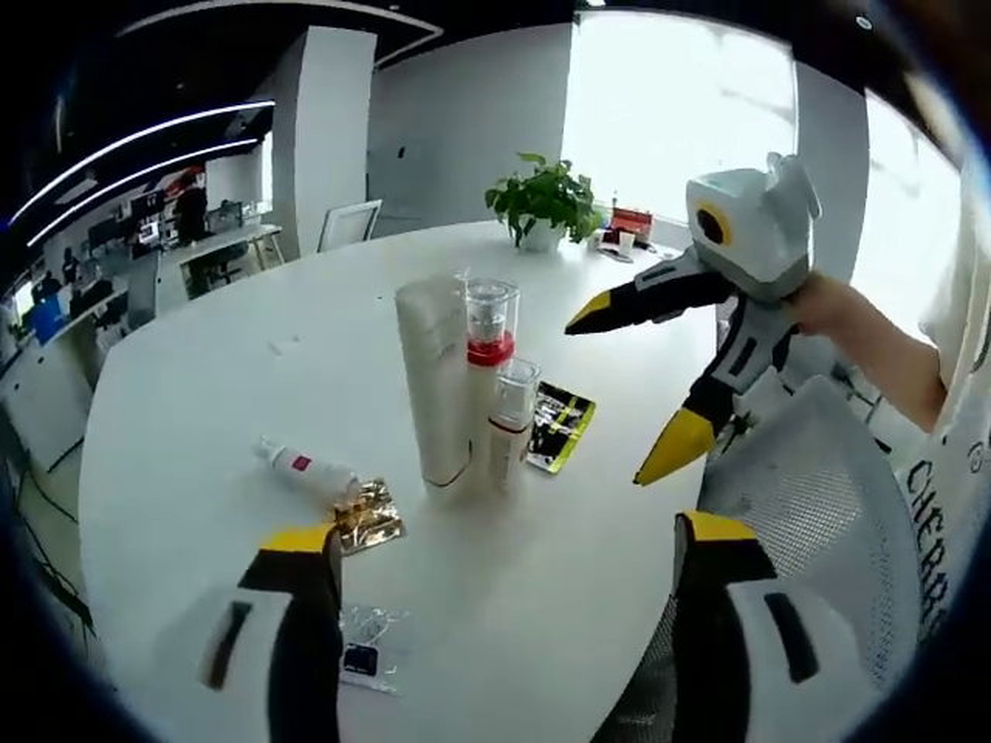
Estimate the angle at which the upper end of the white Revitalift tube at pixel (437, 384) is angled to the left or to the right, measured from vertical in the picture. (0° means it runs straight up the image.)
6 degrees to the left.

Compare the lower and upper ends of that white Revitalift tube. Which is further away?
The lower end.

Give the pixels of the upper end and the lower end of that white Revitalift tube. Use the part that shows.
(427, 277) and (452, 491)

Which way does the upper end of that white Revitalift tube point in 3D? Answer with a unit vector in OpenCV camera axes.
(0.01, -0.83, -0.55)

